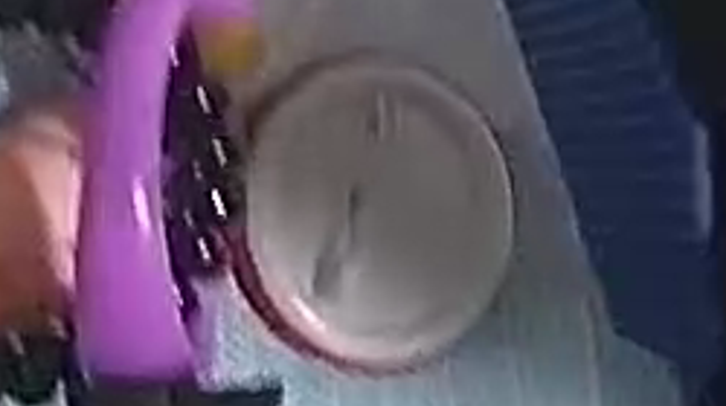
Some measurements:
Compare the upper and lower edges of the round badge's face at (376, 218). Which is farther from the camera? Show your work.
Normal (right, down, forward): (0.57, -0.14, -0.81)
Result: The upper edge.
